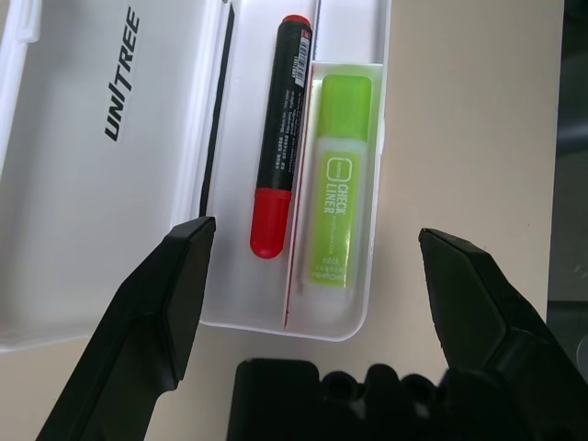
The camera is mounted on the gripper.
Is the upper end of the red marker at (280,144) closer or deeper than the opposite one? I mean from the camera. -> Deeper
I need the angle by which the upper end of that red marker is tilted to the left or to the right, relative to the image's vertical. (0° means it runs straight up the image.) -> Right by 7°
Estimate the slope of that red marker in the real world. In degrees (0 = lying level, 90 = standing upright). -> 0°
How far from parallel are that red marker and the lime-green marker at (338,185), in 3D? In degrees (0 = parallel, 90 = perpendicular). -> 1°
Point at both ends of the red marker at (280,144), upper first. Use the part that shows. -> (296,15) and (265,258)
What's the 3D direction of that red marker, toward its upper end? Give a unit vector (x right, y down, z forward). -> (0.12, -0.99, 0.12)
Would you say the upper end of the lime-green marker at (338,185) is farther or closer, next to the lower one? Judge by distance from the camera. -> Farther
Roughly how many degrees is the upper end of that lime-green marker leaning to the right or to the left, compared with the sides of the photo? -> Right by 5°
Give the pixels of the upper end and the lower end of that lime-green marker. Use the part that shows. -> (348,76) and (328,288)
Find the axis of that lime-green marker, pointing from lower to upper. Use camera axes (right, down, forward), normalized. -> (0.11, -0.99, 0.13)
